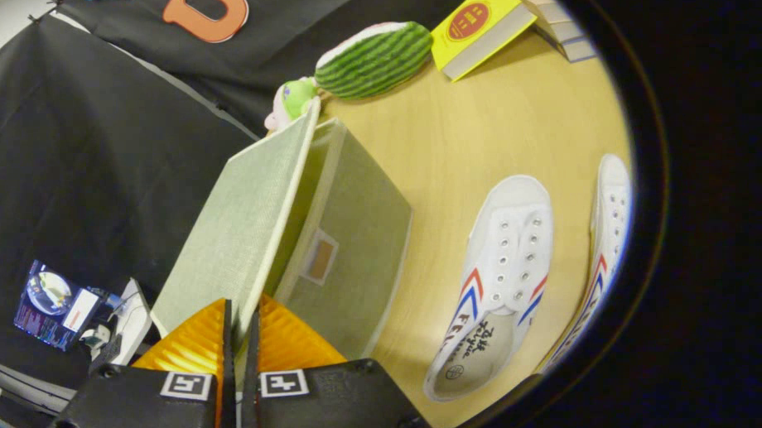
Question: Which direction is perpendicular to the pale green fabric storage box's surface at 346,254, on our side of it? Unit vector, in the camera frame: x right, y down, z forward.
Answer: x=0.89, y=-0.07, z=-0.45

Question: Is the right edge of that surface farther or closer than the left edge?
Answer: farther

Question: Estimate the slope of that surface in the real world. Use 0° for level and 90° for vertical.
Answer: 85 deg

